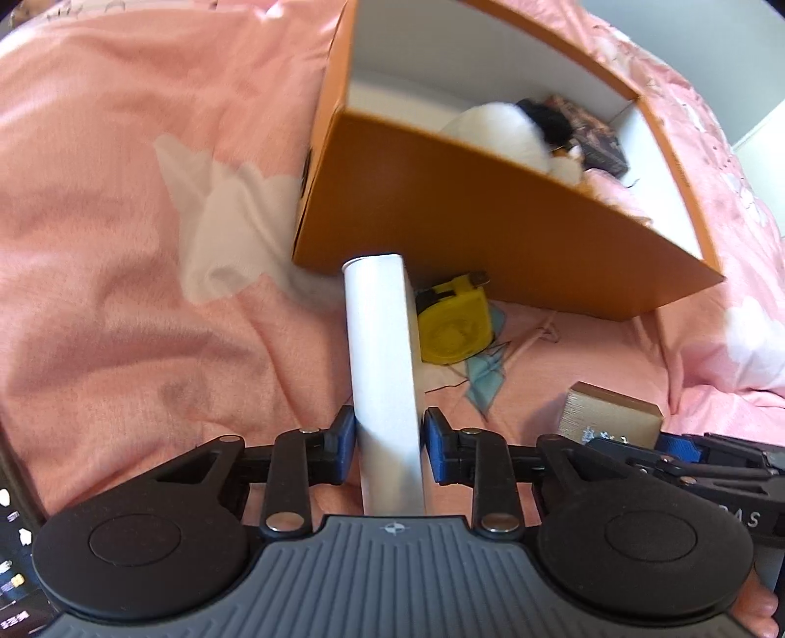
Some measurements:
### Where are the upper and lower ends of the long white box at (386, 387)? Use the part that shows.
(377, 255) and (395, 518)

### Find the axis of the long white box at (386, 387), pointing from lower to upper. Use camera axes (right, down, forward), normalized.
x=-0.07, y=-0.99, z=0.13

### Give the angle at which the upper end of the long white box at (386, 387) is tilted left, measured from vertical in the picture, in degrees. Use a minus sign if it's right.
4

